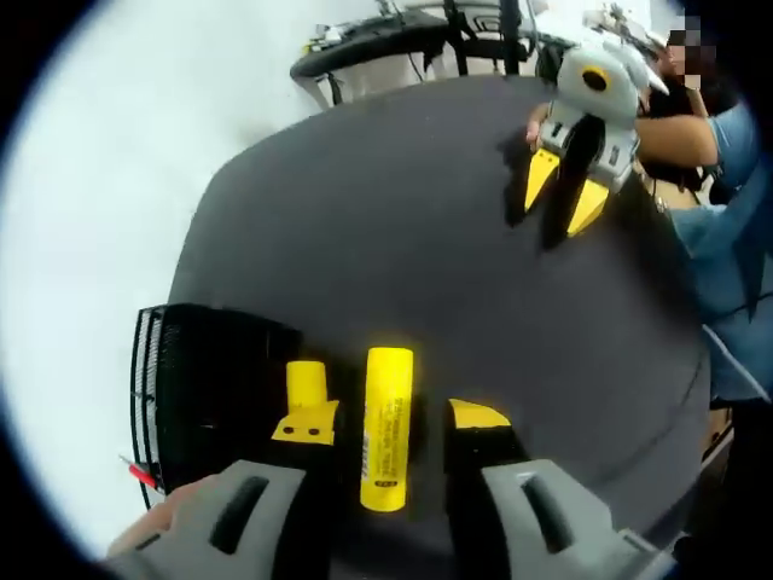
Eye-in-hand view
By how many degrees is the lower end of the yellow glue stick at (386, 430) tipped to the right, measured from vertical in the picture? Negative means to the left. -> -4
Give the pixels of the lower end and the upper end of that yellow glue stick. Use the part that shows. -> (381, 511) and (391, 348)
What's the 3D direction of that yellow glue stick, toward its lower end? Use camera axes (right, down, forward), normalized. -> (-0.07, 0.93, -0.35)
